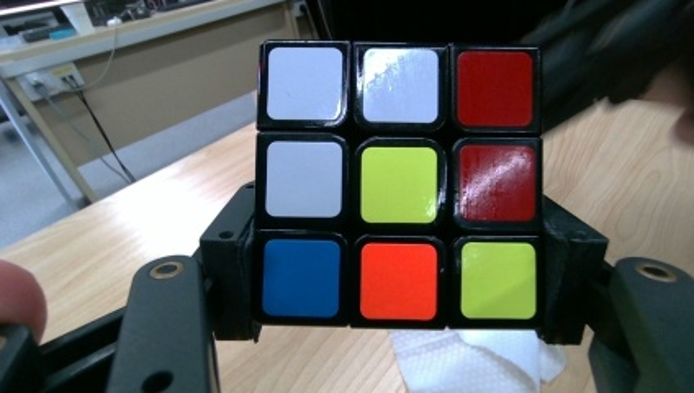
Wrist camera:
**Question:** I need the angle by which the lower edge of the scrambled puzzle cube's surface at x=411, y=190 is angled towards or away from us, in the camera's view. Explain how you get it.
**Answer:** Normal (right, down, forward): x=-0.01, y=0.03, z=-1.00
Result: 1° away

